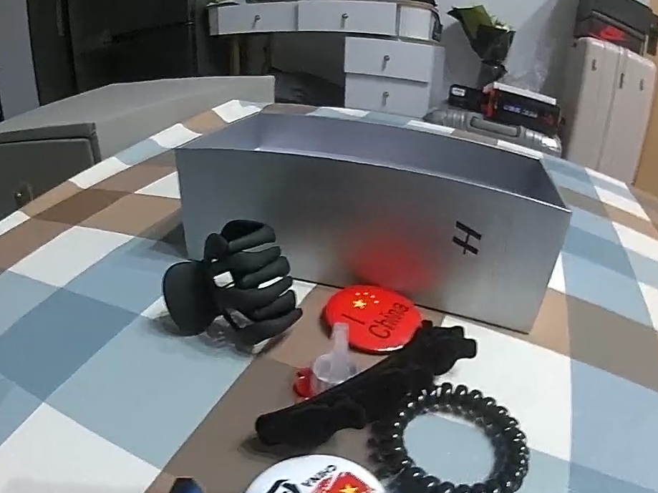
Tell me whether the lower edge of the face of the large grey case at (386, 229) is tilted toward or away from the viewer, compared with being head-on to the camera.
away

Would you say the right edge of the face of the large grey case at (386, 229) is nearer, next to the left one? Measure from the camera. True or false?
true

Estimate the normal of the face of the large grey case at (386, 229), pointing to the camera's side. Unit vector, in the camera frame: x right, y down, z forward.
(-0.28, 0.42, -0.86)

